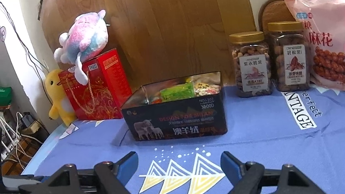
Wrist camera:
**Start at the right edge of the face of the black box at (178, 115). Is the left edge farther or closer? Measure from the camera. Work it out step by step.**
Normal (right, down, forward): (-0.24, 0.44, -0.87)
Result: Farther

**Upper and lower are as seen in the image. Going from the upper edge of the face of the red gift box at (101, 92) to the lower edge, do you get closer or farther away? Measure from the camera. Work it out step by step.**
Normal (right, down, forward): (-0.25, 0.46, -0.85)
Result: Farther away

